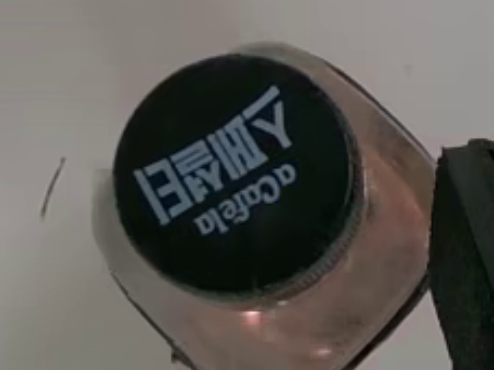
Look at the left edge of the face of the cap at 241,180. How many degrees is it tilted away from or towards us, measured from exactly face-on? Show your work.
Normal (right, down, forward): [-0.12, -0.18, -0.98]
Result: 7 deg away from us
